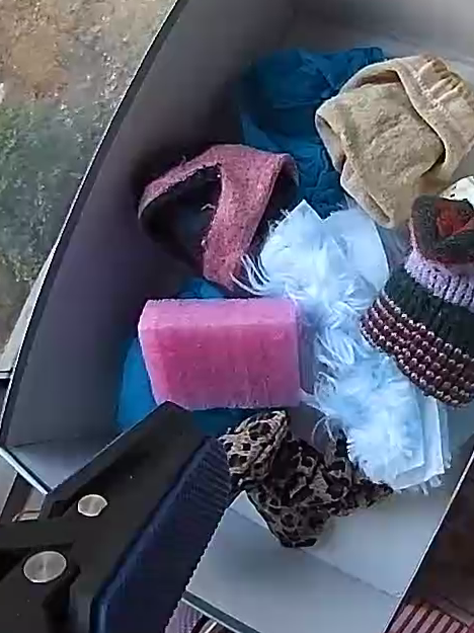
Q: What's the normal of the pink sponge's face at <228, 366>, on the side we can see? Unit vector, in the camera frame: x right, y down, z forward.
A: x=-0.11, y=0.24, z=-0.96
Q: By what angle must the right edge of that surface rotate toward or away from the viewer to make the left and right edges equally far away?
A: turn it away from the viewer by 7°
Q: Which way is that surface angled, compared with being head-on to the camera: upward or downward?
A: down
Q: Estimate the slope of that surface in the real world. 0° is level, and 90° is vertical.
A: 25°
